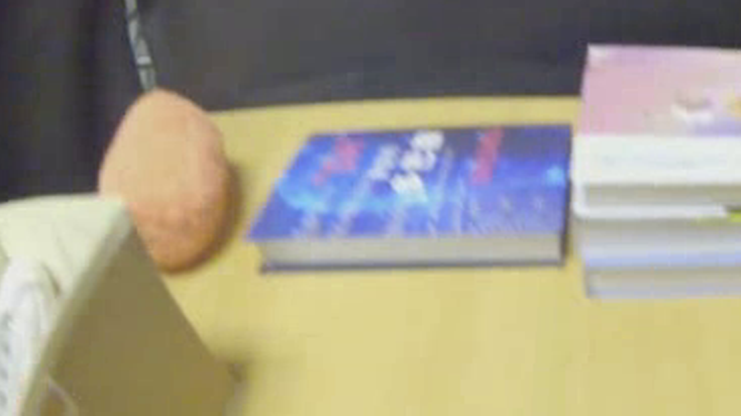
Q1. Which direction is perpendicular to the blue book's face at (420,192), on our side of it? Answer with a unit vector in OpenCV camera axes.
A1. (-0.23, -0.79, -0.56)

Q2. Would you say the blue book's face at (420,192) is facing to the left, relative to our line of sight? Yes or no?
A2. yes

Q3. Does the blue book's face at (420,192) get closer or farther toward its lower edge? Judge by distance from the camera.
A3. closer

